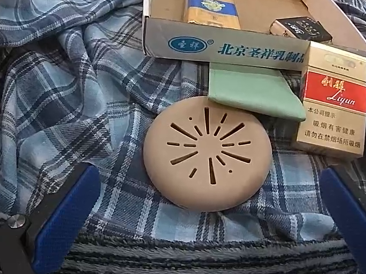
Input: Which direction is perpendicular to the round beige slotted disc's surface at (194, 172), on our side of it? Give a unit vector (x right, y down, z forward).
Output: (0.06, -0.50, -0.86)
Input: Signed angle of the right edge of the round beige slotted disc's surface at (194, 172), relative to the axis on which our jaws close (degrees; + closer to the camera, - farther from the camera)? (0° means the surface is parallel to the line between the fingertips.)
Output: -7
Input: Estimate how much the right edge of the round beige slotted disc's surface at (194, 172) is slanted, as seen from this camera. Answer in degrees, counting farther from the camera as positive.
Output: 6
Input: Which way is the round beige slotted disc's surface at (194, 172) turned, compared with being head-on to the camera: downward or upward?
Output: Up.
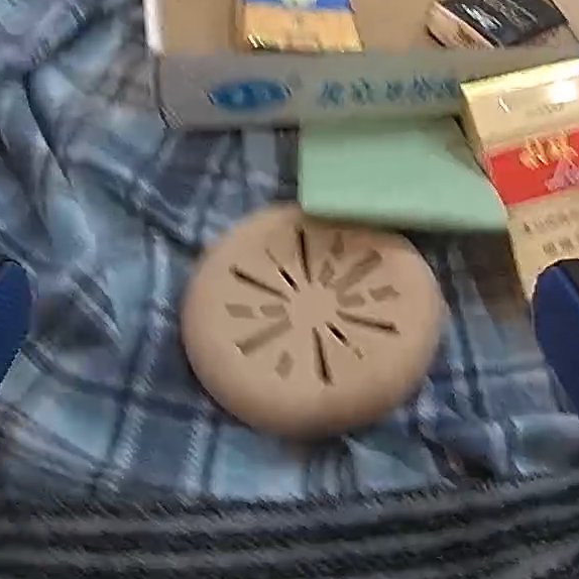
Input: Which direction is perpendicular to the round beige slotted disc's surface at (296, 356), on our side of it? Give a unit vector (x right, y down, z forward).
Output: (0.02, -0.46, -0.89)
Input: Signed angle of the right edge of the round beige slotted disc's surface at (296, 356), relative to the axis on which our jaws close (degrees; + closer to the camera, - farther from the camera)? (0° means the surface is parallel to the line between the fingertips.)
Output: 1
